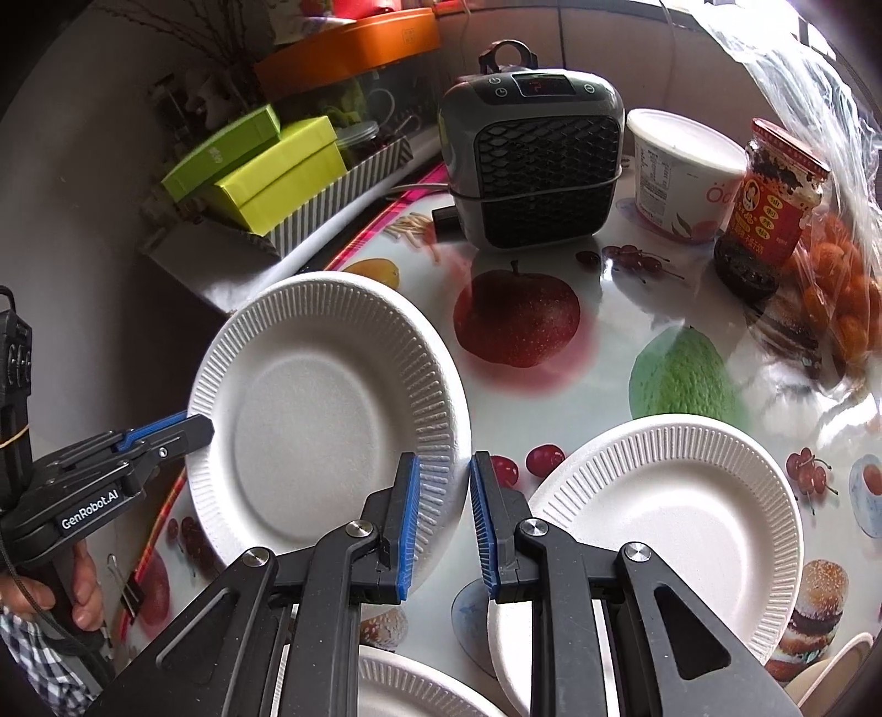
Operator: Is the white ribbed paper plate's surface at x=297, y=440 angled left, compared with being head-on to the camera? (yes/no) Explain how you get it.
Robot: Normal (right, down, forward): [-0.23, -0.32, -0.92]
Result: Yes
